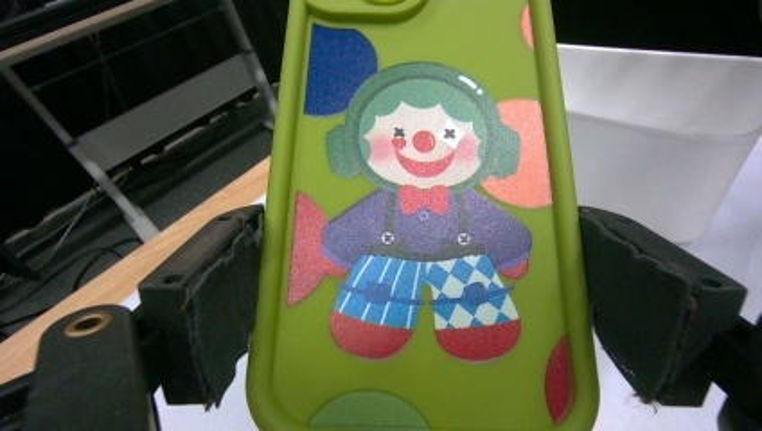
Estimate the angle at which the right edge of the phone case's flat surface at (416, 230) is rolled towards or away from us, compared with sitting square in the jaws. 0°.
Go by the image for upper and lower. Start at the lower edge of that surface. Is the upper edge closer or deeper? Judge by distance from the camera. Deeper.
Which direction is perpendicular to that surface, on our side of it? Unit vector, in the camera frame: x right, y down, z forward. [0.00, -0.28, -0.96]
